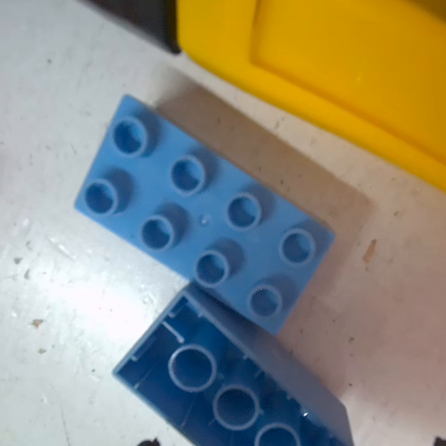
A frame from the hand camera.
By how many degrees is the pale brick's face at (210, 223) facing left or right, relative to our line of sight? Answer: Left by 14 deg
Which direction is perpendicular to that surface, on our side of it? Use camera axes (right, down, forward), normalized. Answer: [-0.21, 0.12, -0.97]
